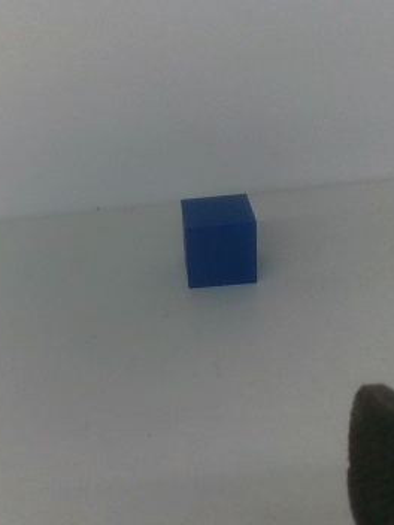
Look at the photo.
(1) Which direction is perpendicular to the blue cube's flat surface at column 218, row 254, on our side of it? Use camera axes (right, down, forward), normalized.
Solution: [0.04, 0.61, -0.79]
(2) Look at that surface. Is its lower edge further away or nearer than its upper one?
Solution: further away
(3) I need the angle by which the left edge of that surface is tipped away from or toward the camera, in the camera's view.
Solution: 4 degrees toward the camera
